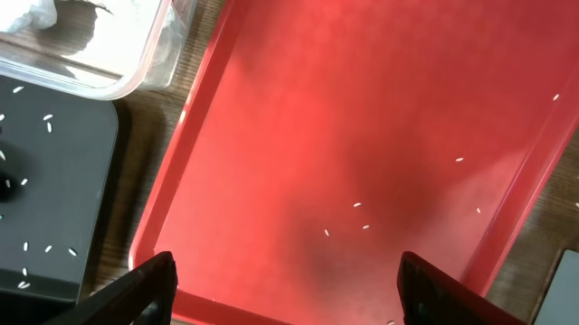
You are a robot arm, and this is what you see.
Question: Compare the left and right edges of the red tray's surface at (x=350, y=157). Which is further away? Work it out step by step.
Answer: Normal (right, down, forward): [0.12, 0.16, -0.98]
Result: Right.

